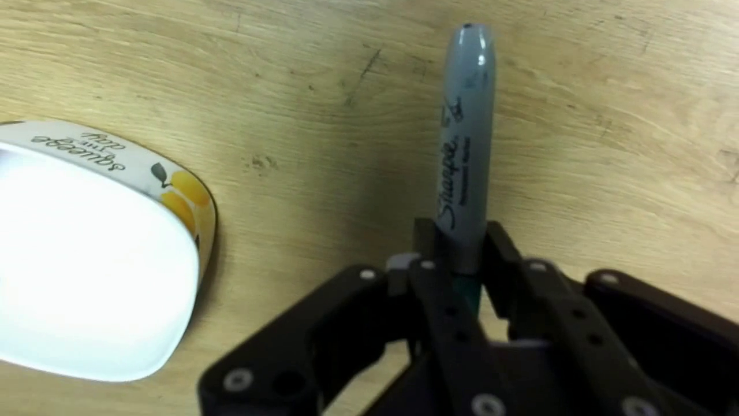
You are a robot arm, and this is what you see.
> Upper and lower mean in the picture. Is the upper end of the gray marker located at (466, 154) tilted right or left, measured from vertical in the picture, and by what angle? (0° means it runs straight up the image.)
Right by 3 deg.
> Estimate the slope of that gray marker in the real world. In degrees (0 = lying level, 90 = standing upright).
15 deg.
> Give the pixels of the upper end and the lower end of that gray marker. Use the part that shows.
(473, 23) and (460, 274)
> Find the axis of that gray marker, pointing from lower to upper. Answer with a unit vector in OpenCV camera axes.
(0.00, -0.98, -0.22)
